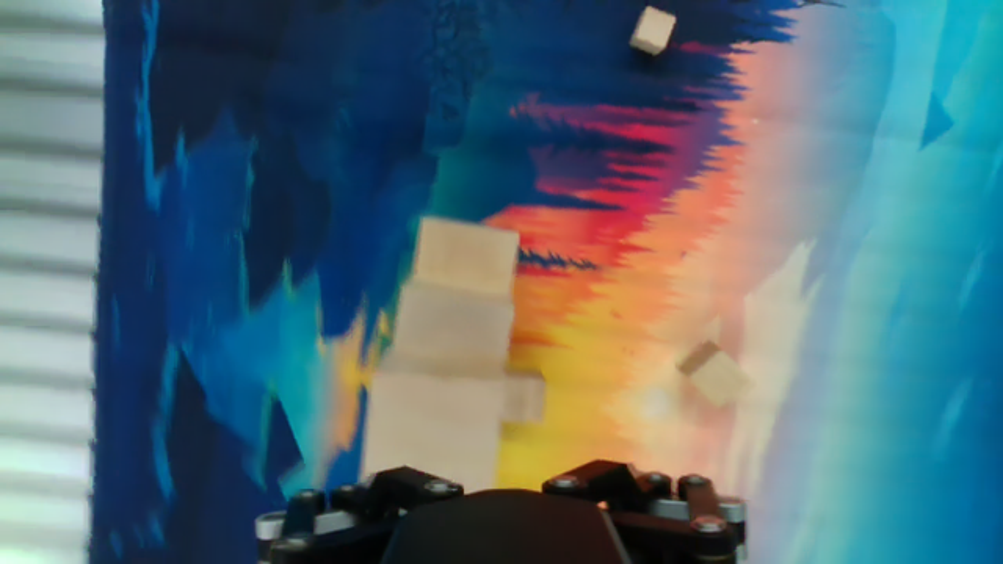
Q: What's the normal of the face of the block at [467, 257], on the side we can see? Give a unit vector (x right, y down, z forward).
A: x=0.04, y=0.13, z=-0.99
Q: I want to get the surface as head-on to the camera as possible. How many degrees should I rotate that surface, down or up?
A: Turn it up by 6 degrees.
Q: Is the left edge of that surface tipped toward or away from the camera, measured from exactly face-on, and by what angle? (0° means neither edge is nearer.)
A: 0 degrees.
